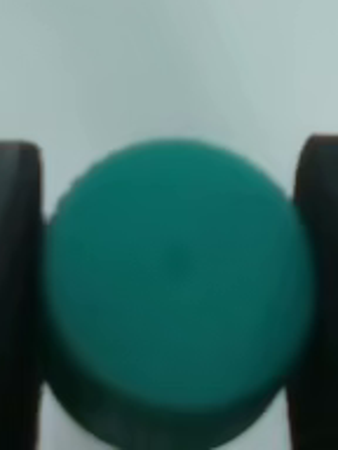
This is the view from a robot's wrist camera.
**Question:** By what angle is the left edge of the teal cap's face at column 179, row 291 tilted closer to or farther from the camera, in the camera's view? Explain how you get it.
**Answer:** Normal (right, down, forward): [0.09, -0.50, -0.86]
Result: Closer to the camera by 6°.

